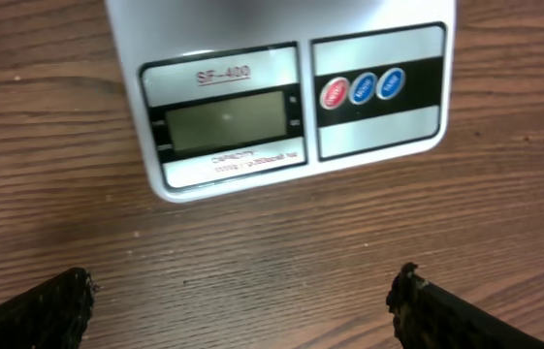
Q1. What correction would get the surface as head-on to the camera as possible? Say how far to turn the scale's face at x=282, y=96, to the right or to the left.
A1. turn it to the left by 18 deg

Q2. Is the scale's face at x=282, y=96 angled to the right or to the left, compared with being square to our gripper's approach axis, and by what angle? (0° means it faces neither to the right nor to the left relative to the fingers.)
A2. to the right by 12 deg

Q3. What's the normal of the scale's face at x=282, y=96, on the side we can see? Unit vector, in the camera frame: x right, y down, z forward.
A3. [0.27, 0.29, -0.92]

